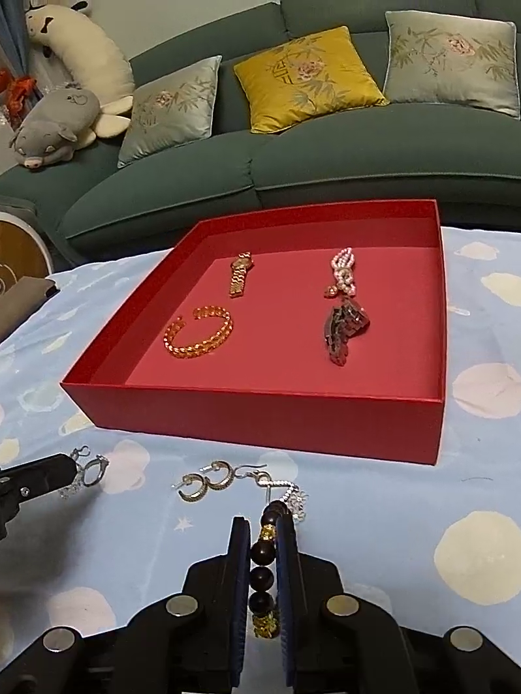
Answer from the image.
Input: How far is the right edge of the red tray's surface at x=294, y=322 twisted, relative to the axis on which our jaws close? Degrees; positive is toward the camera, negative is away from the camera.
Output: 16
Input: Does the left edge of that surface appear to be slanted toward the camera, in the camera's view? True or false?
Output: False.
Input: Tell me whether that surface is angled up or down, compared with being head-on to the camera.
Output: Up.
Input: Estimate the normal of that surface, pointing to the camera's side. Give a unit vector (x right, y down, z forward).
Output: x=-0.28, y=-0.74, z=-0.61
